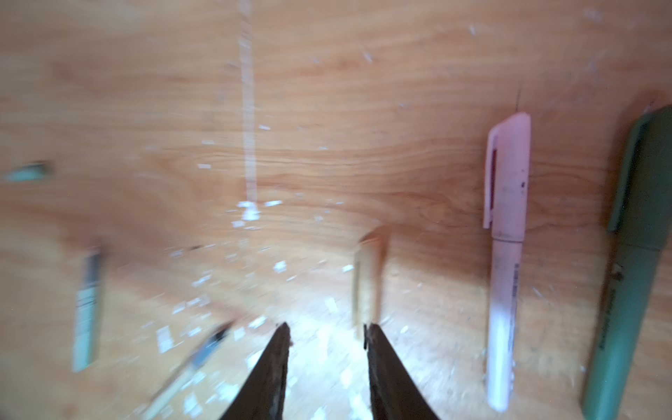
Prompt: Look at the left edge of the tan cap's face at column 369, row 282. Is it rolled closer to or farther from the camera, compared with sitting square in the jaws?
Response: Farther from the camera.

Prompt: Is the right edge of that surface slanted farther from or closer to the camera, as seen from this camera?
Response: Closer to the camera.

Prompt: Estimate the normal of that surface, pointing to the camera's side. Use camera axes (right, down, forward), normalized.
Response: (-0.30, 0.03, -0.95)

